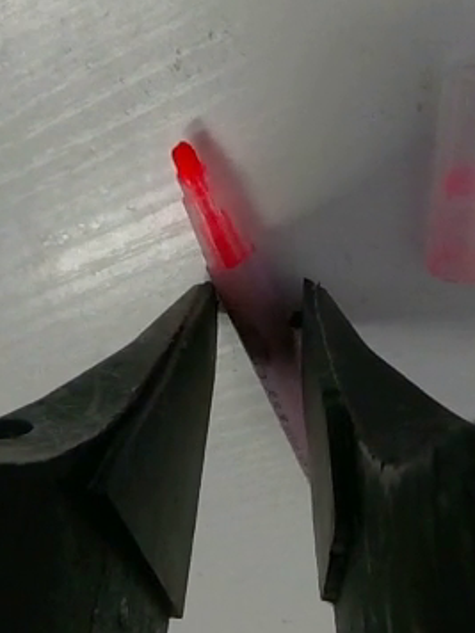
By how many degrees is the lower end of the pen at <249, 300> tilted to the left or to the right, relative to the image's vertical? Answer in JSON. {"direction": "right", "degrees": 23}
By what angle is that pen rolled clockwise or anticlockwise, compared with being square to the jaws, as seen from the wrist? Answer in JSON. {"direction": "anticlockwise", "degrees": 21}
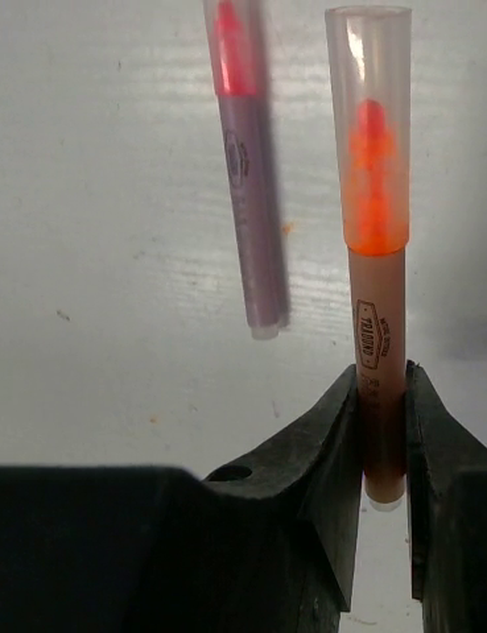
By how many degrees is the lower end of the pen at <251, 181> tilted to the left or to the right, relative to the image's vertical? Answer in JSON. {"direction": "right", "degrees": 7}
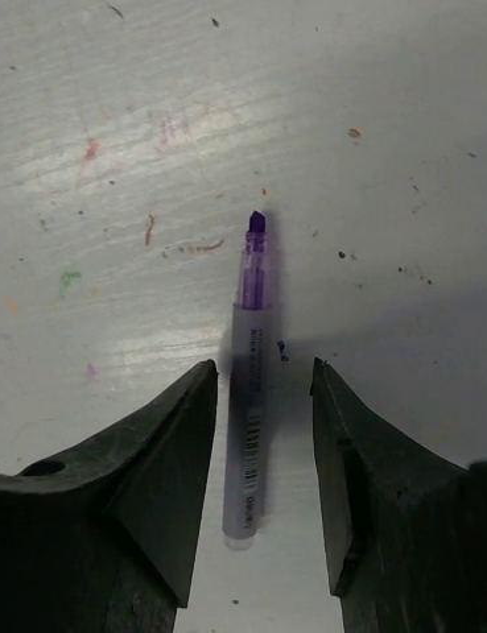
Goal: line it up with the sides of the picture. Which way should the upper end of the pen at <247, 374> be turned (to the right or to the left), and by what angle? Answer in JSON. {"turn": "left", "degrees": 3}
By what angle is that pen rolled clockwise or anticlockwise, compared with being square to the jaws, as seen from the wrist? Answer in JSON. {"direction": "clockwise", "degrees": 5}
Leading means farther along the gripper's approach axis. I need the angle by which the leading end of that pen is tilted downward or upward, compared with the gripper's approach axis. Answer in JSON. {"direction": "up", "degrees": 59}
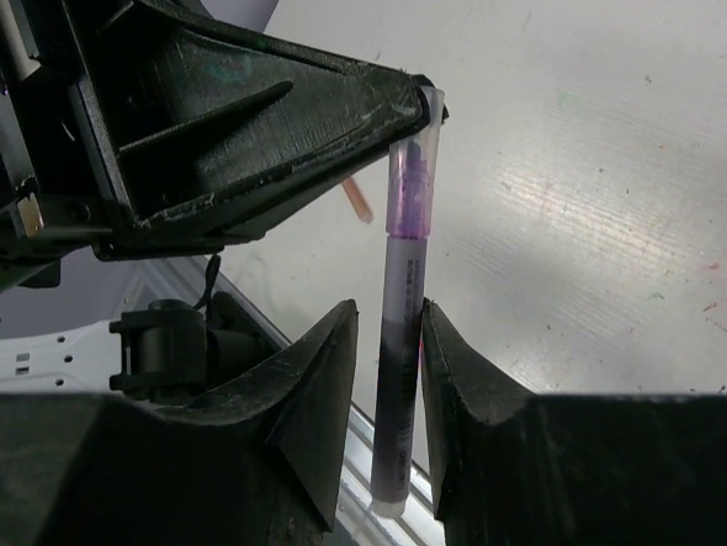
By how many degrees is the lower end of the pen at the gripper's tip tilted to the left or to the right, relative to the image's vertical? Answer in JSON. {"direction": "left", "degrees": 4}
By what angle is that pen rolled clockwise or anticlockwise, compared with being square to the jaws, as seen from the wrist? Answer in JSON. {"direction": "clockwise", "degrees": 6}
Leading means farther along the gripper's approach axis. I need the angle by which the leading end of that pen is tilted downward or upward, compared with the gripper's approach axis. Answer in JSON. {"direction": "up", "degrees": 46}
